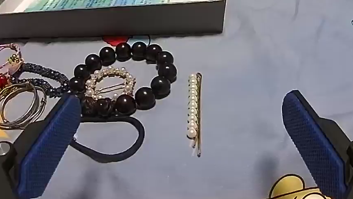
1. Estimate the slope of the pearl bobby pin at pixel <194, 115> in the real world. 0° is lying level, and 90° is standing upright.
1 degree.
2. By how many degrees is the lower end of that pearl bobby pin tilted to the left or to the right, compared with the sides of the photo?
0 degrees.
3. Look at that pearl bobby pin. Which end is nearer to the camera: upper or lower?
The lower end.
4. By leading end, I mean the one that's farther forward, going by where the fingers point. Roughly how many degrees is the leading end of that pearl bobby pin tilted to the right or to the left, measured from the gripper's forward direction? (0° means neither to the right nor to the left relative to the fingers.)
To the right by 2 degrees.
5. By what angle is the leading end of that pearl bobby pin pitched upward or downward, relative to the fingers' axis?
Upward by 20 degrees.
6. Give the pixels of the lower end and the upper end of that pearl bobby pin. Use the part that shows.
<194, 156> and <194, 72>
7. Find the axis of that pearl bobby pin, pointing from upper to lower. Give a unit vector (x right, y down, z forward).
(-0.04, 0.78, -0.62)
